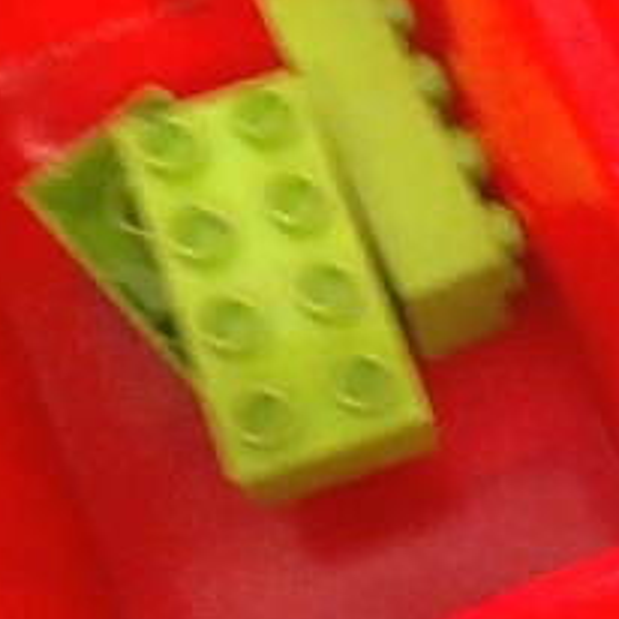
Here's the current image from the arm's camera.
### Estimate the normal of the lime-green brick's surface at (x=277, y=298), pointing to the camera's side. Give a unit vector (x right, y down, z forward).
(-0.16, -0.37, -0.91)

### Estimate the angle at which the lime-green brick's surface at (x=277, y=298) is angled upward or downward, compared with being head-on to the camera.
23° upward.

